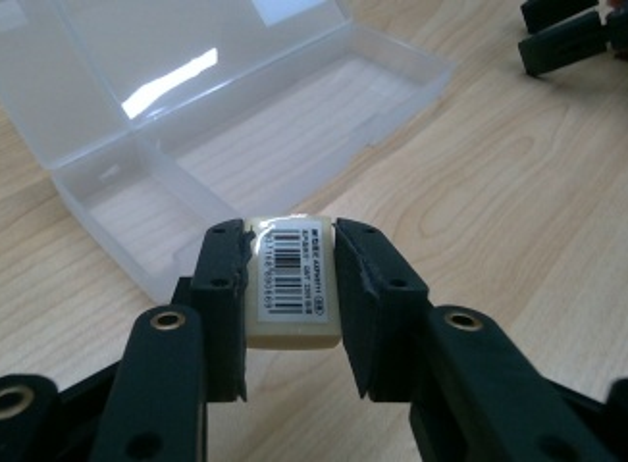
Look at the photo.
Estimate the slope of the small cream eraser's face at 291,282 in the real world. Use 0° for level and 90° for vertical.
3°
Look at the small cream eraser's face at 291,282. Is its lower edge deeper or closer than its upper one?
Closer
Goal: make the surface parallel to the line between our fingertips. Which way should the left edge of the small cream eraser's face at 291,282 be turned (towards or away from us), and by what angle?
0°
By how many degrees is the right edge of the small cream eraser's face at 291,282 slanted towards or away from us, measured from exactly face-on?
6° away
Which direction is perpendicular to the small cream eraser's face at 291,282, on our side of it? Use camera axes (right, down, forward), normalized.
x=0.13, y=-0.59, z=-0.80
